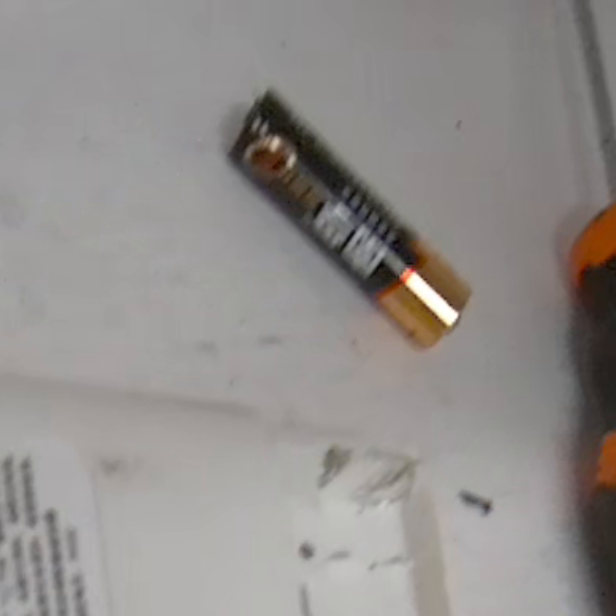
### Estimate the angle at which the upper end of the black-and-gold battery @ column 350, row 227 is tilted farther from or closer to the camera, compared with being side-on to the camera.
closer to the camera by 5°

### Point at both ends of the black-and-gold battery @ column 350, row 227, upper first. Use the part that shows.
column 242, row 116 and column 451, row 331

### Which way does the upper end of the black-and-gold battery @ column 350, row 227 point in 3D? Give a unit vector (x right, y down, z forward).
[-0.77, -0.64, -0.09]

